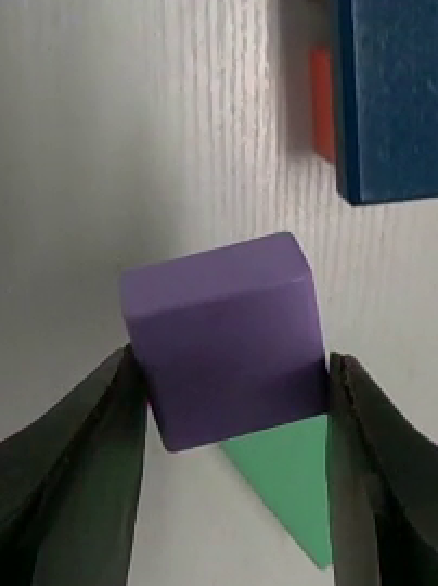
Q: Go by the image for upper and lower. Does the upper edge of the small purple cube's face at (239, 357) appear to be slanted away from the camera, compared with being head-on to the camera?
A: Nope.
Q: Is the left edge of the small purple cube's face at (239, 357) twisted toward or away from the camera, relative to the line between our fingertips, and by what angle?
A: Toward by 12°.
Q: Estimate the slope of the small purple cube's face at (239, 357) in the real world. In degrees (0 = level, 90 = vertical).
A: 14°.
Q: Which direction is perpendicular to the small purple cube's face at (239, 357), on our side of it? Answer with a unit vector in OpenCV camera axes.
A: (0.15, 0.51, -0.85)
